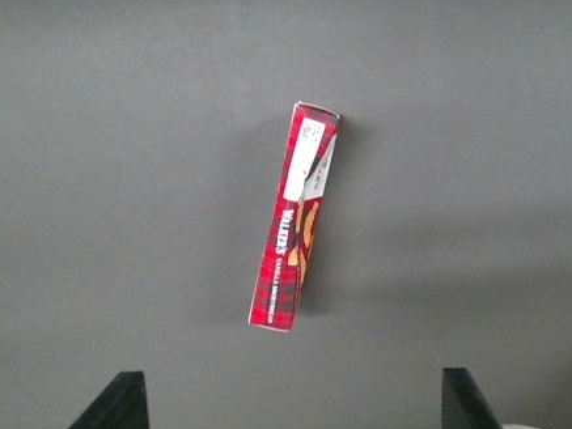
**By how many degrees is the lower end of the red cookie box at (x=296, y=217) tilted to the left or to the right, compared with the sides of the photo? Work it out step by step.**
Ends: lower (x=271, y=329); upper (x=320, y=107)
Result: 12° to the left

